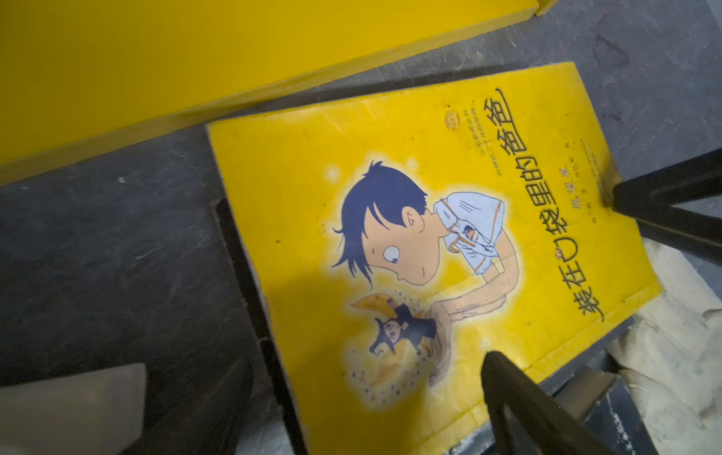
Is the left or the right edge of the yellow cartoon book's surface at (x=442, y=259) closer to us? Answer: The left edge
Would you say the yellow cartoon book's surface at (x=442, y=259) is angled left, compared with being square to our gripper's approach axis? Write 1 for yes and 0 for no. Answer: 0
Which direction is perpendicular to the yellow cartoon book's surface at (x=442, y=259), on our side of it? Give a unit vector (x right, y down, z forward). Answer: [0.28, -0.17, -0.94]
